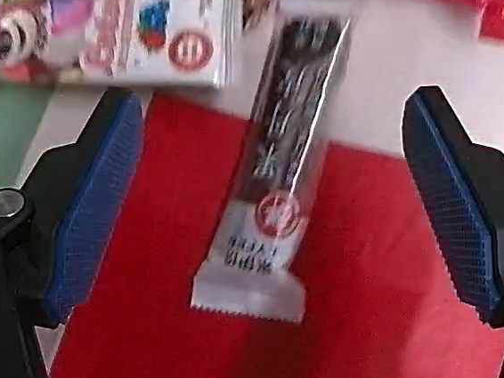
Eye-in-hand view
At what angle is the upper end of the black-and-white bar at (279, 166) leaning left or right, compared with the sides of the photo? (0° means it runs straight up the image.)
16° right
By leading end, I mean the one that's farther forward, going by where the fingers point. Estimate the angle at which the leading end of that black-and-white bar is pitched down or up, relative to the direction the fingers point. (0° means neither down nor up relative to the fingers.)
49° up
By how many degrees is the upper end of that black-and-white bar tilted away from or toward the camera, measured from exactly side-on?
4° away
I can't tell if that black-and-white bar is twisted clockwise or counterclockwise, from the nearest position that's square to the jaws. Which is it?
clockwise
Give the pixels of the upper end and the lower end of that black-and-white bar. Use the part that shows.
(321, 9) and (233, 320)
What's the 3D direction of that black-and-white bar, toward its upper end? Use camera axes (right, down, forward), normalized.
(0.27, -0.96, 0.02)
